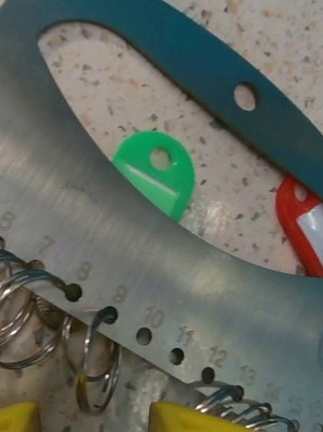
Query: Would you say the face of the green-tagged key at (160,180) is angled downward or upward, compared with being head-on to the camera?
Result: up
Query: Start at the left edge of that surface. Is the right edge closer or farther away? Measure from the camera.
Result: farther away
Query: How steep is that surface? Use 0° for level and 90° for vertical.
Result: 2 deg
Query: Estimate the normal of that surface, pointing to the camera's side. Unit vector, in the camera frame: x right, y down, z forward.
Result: [0.45, -0.10, -0.89]
